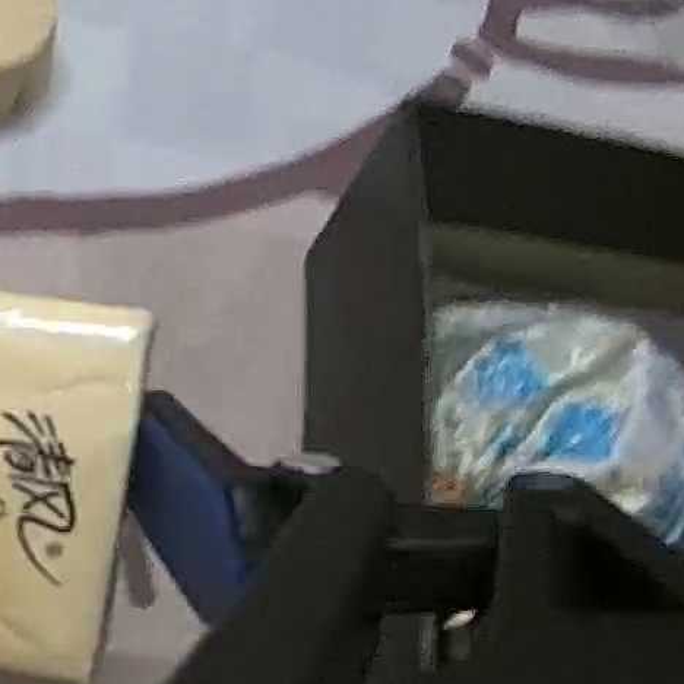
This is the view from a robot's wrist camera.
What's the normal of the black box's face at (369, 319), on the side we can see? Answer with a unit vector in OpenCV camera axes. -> (-0.92, -0.15, -0.37)
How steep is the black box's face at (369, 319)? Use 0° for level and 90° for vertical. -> 85 degrees
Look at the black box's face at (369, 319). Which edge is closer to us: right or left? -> The right edge
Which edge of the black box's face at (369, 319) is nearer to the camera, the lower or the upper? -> The lower edge
